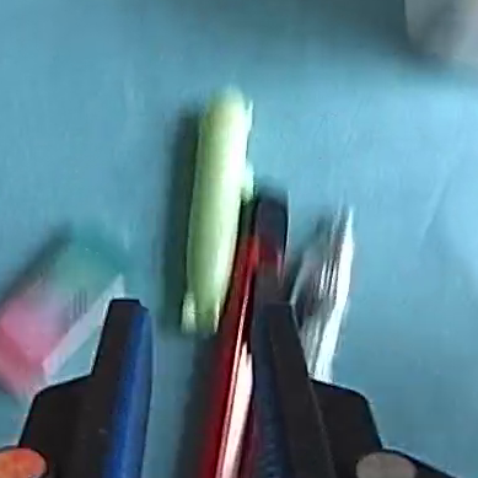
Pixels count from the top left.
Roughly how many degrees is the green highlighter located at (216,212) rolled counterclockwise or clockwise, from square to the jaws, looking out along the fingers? clockwise by 8°
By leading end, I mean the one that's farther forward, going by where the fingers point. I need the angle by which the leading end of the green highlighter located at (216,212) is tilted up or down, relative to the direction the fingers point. up by 51°
